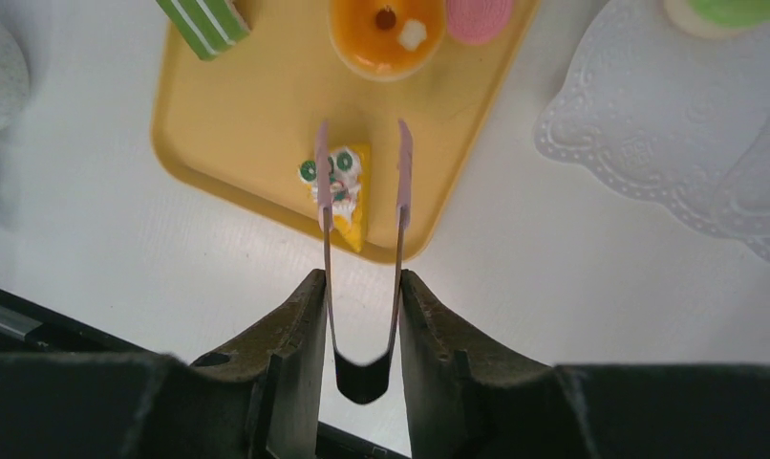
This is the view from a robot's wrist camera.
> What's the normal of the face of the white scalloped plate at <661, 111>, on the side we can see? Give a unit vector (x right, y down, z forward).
[-0.10, 0.34, -0.94]
